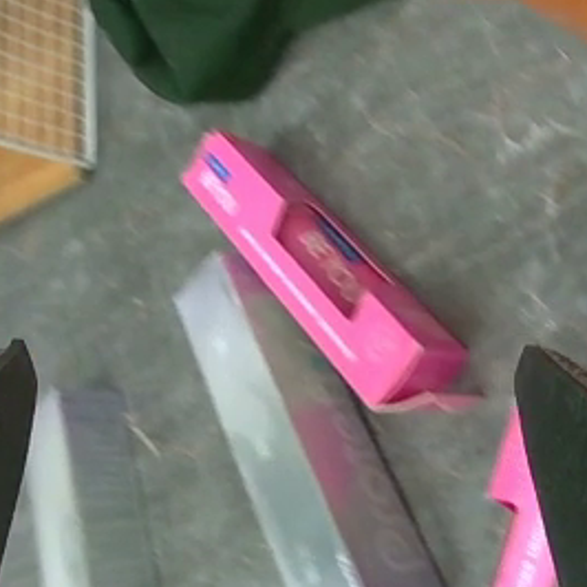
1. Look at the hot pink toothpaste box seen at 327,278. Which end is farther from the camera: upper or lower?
Upper
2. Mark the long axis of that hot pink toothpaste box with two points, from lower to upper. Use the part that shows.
454,418 and 202,141
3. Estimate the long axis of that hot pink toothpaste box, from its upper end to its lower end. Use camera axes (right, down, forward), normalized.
x=0.54, y=0.63, z=-0.56
